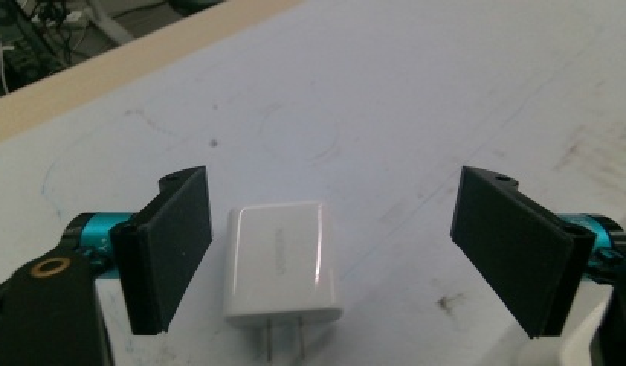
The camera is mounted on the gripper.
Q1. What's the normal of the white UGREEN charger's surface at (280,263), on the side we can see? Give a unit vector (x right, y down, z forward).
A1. (0.04, -0.56, -0.83)

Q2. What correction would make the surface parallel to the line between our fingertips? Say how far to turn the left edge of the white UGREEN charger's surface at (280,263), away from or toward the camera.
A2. turn it away from the camera by 1 deg

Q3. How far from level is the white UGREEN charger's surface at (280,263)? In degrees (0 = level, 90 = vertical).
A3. 2 deg

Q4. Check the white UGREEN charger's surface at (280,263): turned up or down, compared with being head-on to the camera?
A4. up

